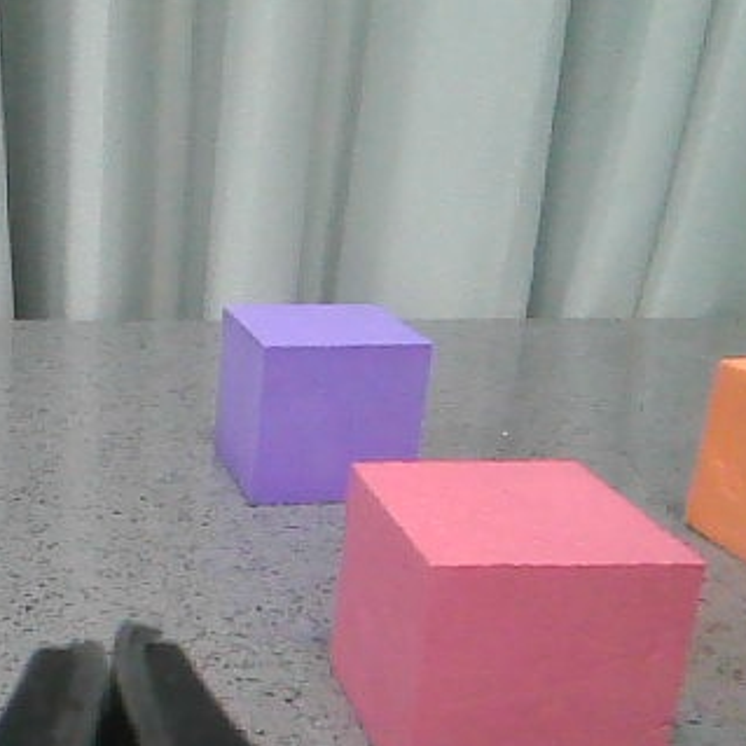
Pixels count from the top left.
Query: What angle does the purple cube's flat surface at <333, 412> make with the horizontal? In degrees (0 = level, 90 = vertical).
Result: 90 deg
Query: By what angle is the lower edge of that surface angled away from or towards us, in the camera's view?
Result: Away by 20 deg
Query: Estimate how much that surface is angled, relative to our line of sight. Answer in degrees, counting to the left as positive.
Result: -18
